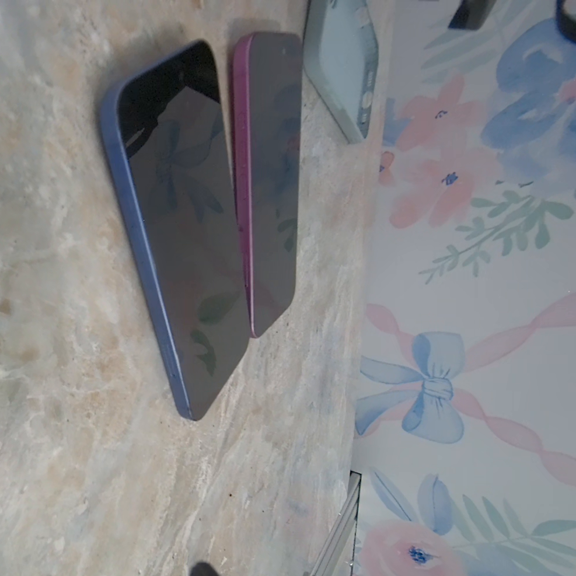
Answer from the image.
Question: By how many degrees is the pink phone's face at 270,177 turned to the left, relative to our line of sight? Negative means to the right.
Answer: -68

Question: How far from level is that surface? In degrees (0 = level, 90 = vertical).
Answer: 2°

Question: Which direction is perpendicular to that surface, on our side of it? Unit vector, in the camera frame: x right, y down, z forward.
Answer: (0.94, 0.09, -0.33)

